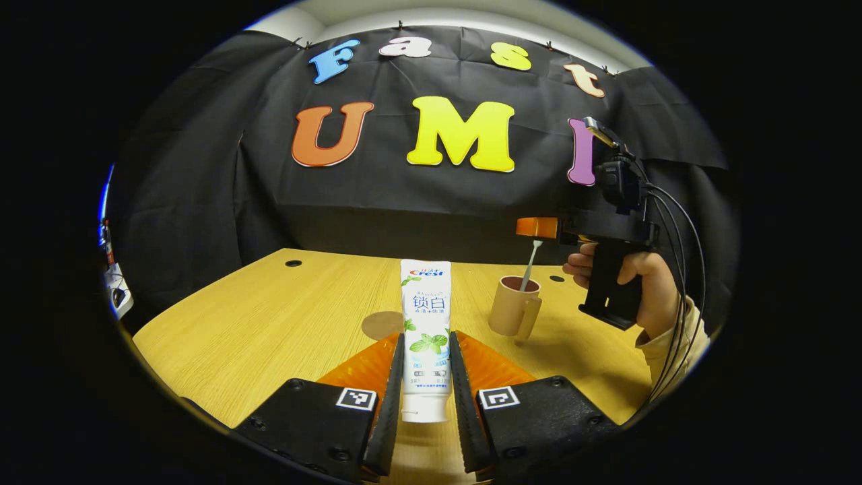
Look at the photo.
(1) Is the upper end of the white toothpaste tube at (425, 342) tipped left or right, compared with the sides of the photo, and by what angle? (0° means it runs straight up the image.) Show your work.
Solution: Ends: upper (425, 259); lower (426, 422)
Result: 0°.
